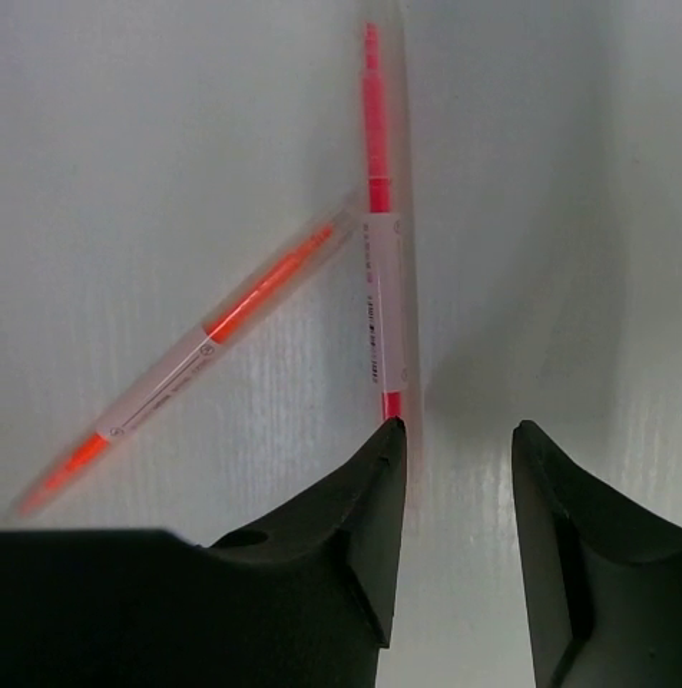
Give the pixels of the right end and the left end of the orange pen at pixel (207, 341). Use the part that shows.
(359, 204) and (19, 510)

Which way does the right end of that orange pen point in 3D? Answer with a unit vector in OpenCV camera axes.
[0.71, -0.60, -0.37]

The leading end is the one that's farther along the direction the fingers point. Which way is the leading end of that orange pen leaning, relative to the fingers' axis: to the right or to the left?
To the right

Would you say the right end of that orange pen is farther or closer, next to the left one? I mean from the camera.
Closer

